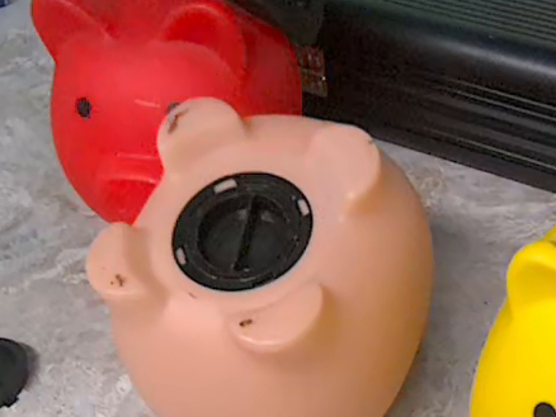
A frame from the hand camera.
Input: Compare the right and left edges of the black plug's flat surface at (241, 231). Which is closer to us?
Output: the right edge
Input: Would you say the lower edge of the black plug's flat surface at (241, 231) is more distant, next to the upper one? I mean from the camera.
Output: no
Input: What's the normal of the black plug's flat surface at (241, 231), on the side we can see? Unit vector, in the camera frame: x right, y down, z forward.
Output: [-0.15, -0.62, -0.77]
